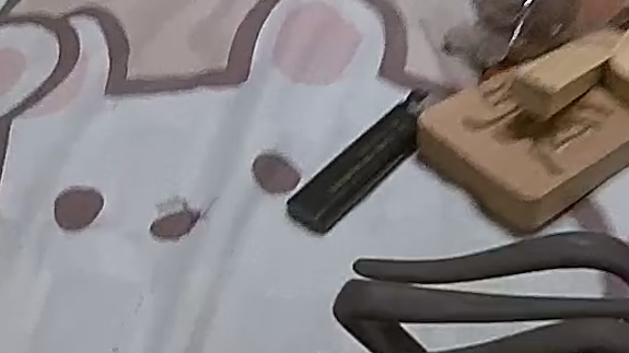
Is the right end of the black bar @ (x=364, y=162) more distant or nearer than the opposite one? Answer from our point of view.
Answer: More distant.
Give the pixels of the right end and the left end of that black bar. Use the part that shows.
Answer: (x=431, y=99) and (x=298, y=228)
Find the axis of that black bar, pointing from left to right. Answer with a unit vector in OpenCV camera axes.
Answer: x=0.65, y=-0.61, z=0.46
